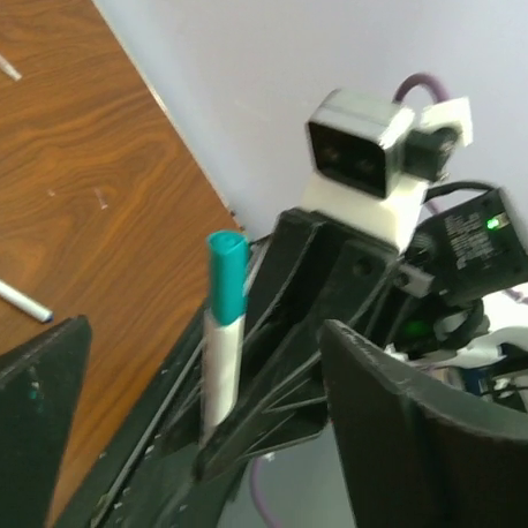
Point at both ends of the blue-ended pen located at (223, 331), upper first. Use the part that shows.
(229, 231) and (217, 438)
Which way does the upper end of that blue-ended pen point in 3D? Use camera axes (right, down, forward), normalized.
x=0.09, y=-0.80, z=-0.59
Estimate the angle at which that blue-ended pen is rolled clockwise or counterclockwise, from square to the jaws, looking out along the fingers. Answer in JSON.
{"direction": "clockwise", "degrees": 2}
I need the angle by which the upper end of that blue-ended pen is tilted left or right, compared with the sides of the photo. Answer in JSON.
{"direction": "right", "degrees": 3}
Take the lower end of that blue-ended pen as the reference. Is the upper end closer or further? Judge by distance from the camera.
Closer
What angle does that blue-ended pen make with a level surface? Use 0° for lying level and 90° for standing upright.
39°
